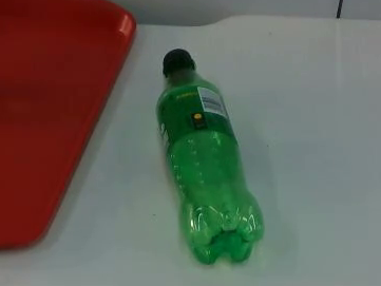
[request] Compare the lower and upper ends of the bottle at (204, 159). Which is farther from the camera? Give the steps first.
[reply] Ends: upper (176, 49); lower (231, 264)
Axis, lower to upper (right, down, forward): [-0.18, -0.72, 0.67]
Result: Upper
